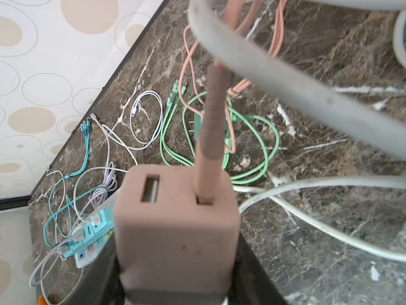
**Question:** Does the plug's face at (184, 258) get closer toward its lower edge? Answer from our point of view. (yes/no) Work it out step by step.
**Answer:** Normal (right, down, forward): x=0.07, y=0.50, z=-0.86
Result: no

